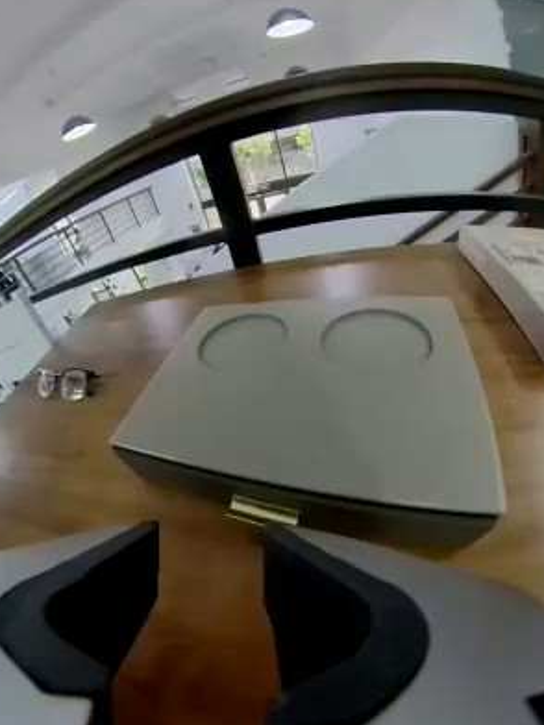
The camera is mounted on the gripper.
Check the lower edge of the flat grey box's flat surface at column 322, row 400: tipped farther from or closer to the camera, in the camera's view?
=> Closer.
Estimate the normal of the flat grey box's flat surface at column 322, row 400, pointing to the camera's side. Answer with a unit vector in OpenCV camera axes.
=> x=-0.18, y=-0.73, z=-0.66
